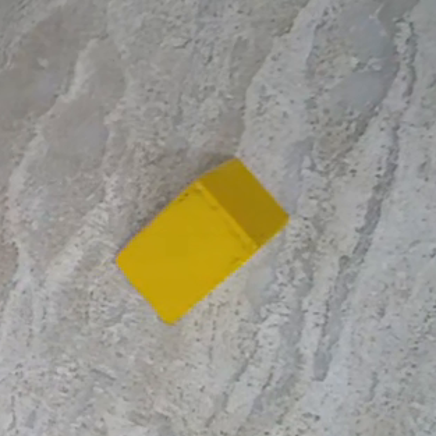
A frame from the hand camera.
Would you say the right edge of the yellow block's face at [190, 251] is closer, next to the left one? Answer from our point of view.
yes
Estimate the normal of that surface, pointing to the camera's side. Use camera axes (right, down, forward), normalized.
x=-0.25, y=0.17, z=-0.95
